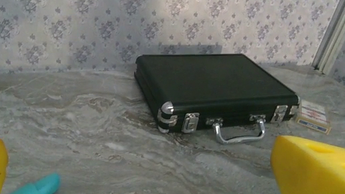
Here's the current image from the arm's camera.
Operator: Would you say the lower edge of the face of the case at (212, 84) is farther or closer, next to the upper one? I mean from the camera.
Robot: closer
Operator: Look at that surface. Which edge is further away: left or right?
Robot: right
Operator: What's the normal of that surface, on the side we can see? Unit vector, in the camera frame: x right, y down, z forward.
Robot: x=0.18, y=-0.81, z=-0.55
